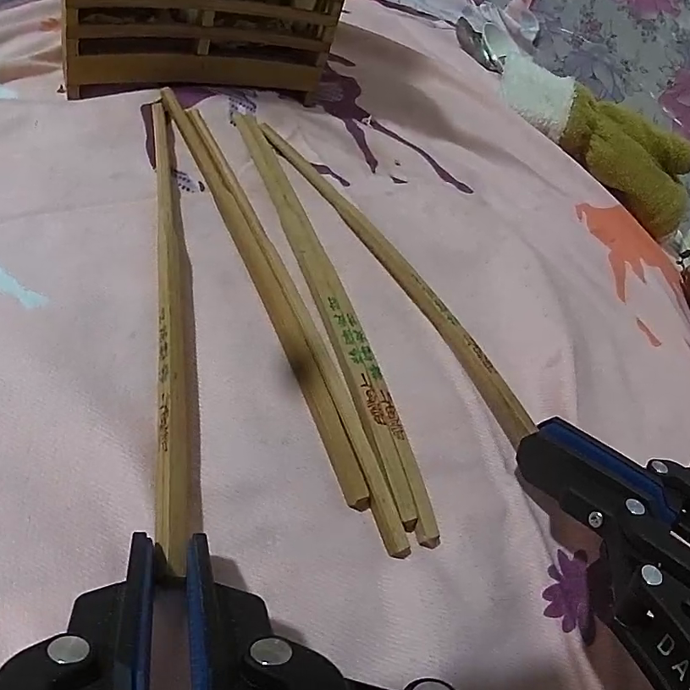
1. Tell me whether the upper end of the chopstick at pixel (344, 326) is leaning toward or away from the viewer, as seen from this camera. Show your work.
Ends: upper (239, 115); lower (423, 549)
Axis, lower to upper (right, down, forward): [-0.33, -0.82, 0.47]
Result: away
